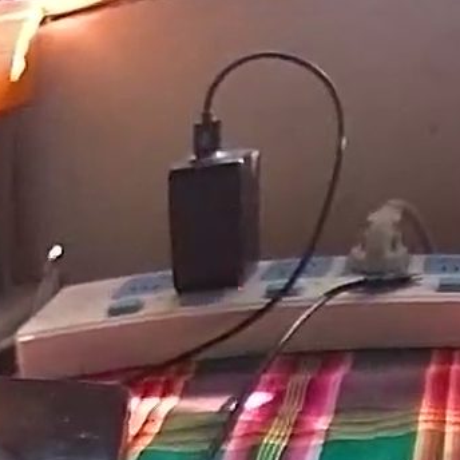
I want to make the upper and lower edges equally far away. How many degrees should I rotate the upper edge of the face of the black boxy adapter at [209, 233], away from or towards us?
turn it away from us by 15 degrees

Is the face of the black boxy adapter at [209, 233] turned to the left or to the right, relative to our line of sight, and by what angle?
left by 11 degrees

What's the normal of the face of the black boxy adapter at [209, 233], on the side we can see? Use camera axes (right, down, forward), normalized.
(-0.16, 0.26, -0.95)

